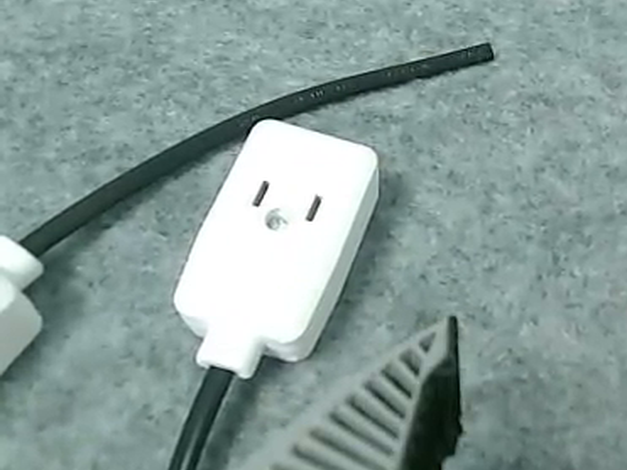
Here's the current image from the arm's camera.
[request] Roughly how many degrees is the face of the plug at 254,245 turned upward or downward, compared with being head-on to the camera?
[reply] Upward by 23°.
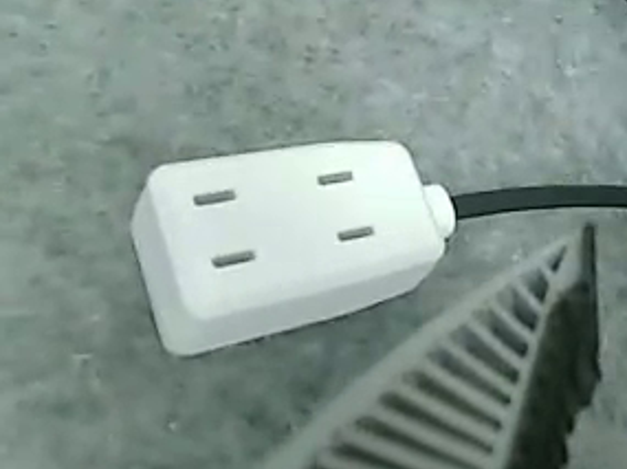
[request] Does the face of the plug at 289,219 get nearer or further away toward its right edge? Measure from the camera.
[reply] Further away.
